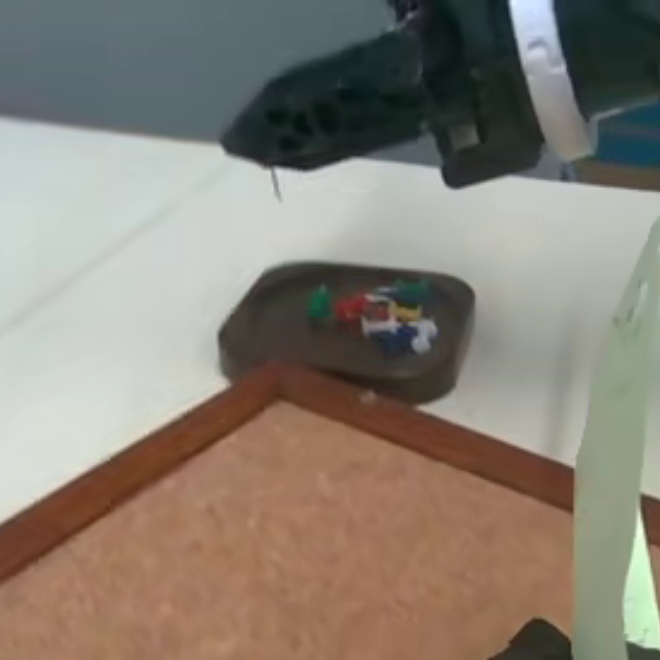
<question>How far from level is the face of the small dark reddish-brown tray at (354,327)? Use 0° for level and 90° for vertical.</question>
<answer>4°.</answer>
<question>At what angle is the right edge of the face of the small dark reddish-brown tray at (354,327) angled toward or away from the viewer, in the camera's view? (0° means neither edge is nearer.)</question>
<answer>3° toward.</answer>
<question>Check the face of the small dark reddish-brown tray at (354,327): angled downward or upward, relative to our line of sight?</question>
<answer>Up.</answer>
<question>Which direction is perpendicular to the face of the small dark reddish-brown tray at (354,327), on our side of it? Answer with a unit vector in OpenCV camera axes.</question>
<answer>x=-0.04, y=-0.88, z=-0.47</answer>
